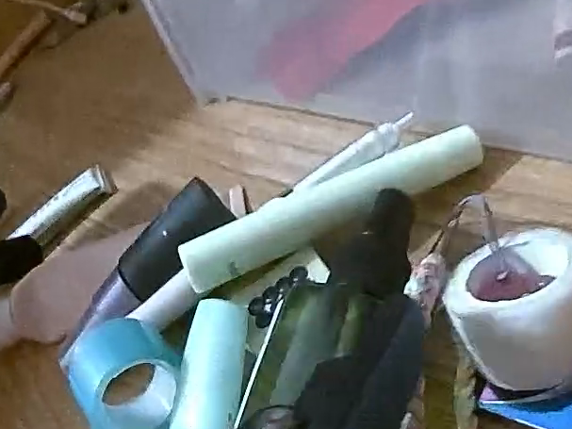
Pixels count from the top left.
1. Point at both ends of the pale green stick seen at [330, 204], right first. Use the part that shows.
[477, 135] and [186, 276]
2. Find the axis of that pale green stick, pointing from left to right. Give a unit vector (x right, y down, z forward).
[0.90, -0.42, 0.11]
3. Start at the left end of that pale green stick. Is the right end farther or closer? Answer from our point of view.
Farther
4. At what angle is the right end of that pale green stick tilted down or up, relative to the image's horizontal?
26° up
